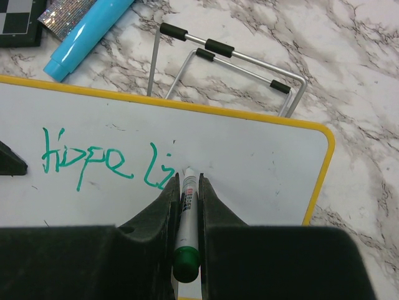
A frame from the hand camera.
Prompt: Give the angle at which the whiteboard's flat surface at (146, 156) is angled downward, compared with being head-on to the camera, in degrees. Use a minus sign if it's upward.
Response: 18

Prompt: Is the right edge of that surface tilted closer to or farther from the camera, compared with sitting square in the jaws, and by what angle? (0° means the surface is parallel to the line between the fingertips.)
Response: 0 degrees

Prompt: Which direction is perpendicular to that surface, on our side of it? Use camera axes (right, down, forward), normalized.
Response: x=-0.01, y=0.28, z=-0.96

